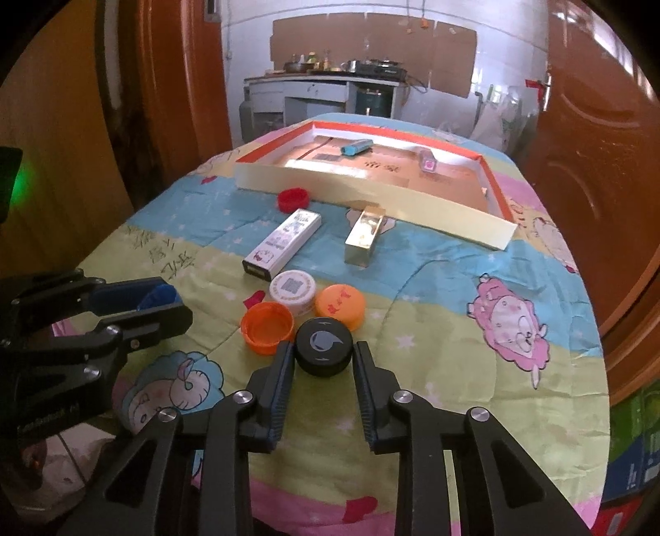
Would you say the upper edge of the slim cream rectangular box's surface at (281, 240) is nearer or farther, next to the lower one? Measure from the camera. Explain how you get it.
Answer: Normal (right, down, forward): [0.01, -0.71, -0.70]
Result: farther
